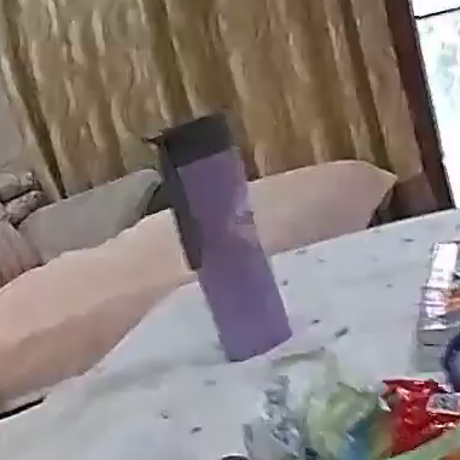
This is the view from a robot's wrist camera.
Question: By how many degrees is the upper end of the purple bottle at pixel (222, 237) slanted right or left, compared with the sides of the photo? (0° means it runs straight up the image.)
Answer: Left by 17°.

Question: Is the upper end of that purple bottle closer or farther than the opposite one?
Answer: Closer.

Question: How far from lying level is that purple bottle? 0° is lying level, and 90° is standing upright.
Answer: 88°.

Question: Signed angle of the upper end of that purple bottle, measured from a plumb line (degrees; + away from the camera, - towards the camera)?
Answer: 2

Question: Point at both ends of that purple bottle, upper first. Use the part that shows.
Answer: (190, 120) and (260, 353)

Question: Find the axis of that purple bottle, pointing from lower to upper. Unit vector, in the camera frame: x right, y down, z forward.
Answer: x=-0.31, y=-0.94, z=-0.15

